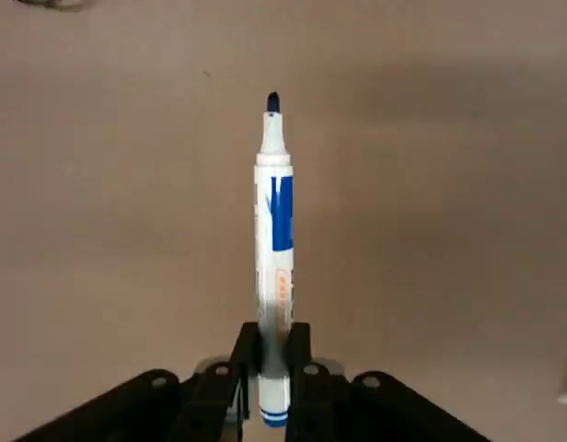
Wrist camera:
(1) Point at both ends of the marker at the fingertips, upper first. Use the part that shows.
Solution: (274, 92) and (273, 427)
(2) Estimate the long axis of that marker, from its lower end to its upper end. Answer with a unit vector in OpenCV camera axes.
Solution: [0.01, -0.99, -0.16]
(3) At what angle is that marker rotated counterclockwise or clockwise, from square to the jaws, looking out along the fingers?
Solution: CW by 1°.
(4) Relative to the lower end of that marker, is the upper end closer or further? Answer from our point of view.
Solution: Closer.
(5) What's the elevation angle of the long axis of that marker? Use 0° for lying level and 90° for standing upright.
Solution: 13°.
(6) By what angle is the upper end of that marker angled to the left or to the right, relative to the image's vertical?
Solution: 0°.
